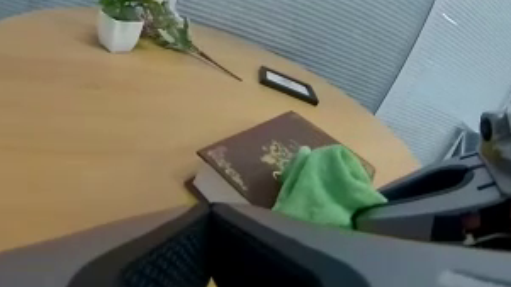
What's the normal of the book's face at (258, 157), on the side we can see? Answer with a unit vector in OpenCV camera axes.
(0.41, -0.75, -0.52)
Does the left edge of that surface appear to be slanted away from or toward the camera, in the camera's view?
Toward.
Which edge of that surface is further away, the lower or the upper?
Upper.
